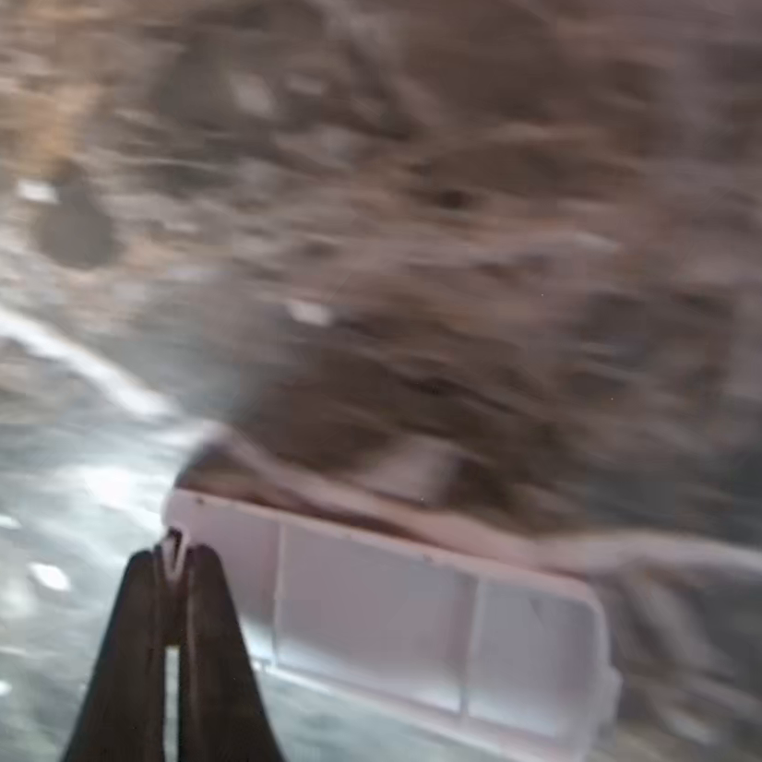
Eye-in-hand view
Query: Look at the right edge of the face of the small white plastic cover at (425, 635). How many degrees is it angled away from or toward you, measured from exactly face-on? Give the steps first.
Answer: Normal (right, down, forward): (0.00, 0.30, -0.95)
Result: Away from me by 1 degree
